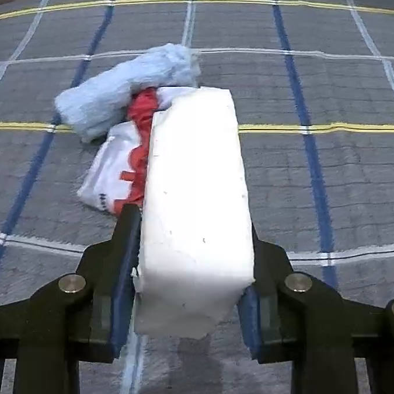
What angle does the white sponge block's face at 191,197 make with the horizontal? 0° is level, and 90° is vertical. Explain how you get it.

Normal (right, down, forward): (0.01, -0.53, -0.85)
Up: (-0.05, -0.57, -0.82)
Result: 5 deg

